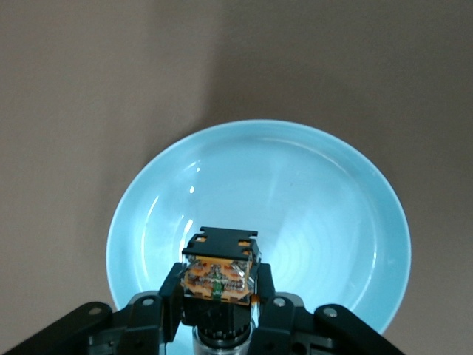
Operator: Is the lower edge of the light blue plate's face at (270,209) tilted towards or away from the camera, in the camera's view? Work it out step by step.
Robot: Normal (right, down, forward): (-0.01, 0.27, -0.96)
Result: Away
